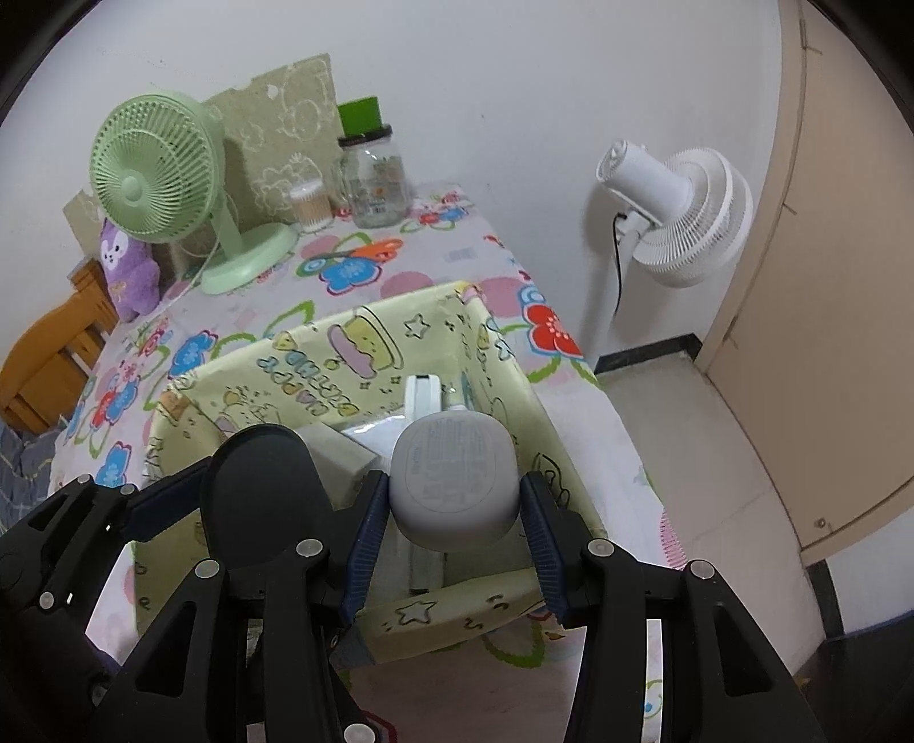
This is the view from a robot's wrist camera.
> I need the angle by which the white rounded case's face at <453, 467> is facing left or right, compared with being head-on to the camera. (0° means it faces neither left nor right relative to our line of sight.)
Left by 4 degrees
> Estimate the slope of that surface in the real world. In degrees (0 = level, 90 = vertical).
5 degrees
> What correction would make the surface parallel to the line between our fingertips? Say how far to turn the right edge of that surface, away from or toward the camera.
Turn it away from the camera by 4 degrees
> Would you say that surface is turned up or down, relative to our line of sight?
Up
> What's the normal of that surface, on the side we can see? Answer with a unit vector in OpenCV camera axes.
(-0.06, -0.70, -0.71)
